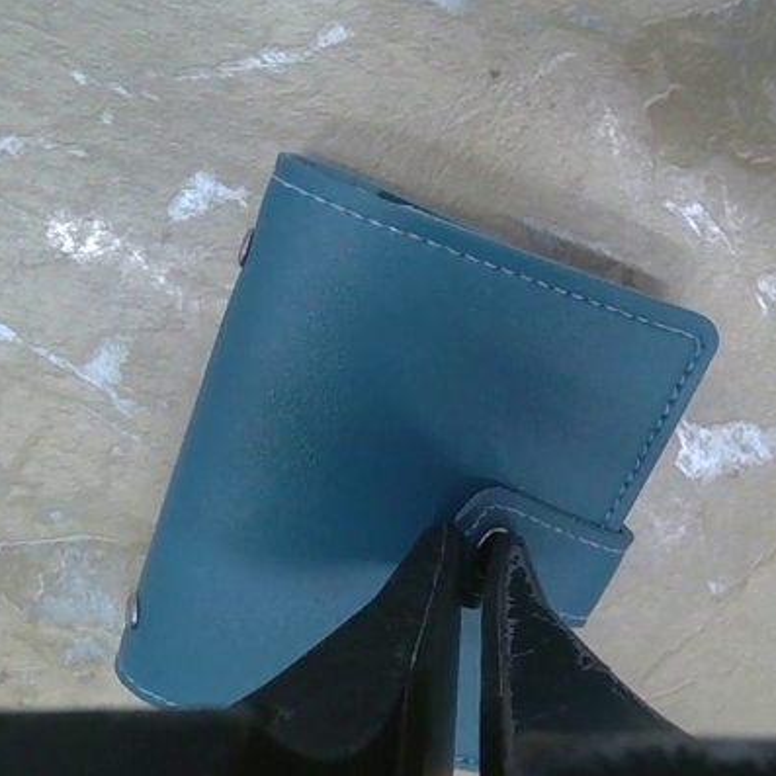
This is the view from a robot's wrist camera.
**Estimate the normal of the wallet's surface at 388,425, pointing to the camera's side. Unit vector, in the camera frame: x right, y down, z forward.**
(-0.07, 0.36, -0.93)

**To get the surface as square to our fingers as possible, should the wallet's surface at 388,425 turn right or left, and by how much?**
Turn it left by 4 degrees.

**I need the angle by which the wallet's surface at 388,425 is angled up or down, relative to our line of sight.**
Down by 23 degrees.

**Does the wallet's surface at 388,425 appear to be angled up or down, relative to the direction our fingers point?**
Up.

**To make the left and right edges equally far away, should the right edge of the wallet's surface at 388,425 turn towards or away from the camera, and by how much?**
Turn it away from the camera by 4 degrees.

